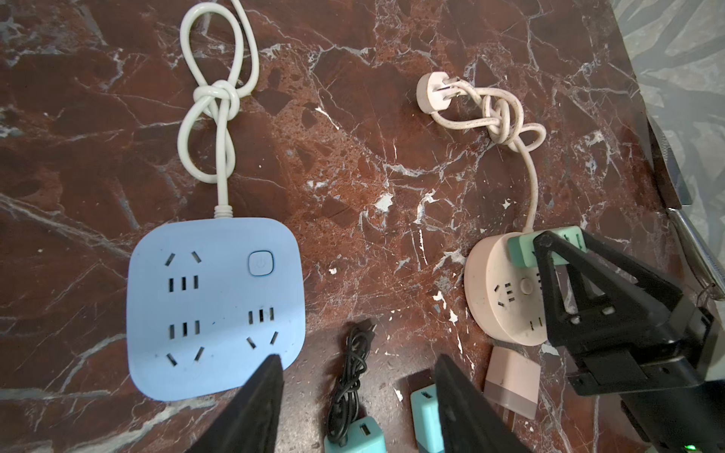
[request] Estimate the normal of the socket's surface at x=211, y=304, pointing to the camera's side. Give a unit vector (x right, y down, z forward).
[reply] [0.35, -0.17, -0.92]
